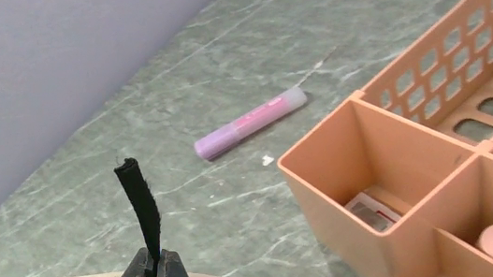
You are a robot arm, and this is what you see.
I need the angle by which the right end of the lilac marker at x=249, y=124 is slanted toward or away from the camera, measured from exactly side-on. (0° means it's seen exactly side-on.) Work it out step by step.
Ends: right x=304, y=91; left x=197, y=154
Axis, left to right (right, down, forward): x=0.86, y=-0.50, z=0.07
Result: 5 degrees away.
